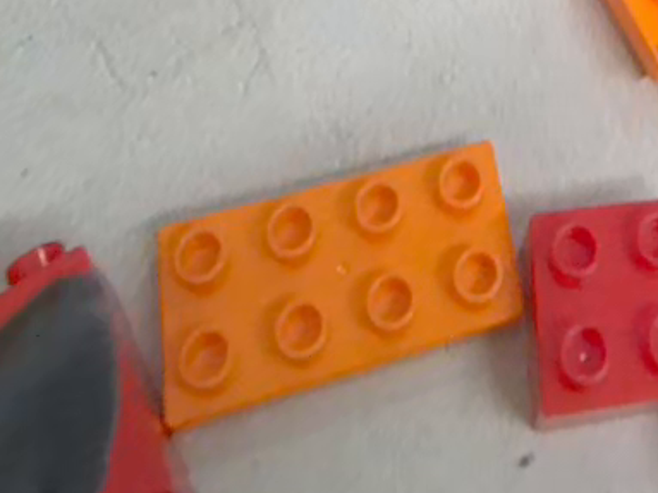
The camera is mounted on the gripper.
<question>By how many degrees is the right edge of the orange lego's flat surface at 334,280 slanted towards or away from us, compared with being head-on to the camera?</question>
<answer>towards us by 4°</answer>
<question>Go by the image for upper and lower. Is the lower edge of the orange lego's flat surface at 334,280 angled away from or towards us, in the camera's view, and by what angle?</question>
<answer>towards us by 14°</answer>
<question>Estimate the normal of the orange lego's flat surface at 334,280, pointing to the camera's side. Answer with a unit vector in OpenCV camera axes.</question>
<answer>(-0.06, -0.26, -0.96)</answer>
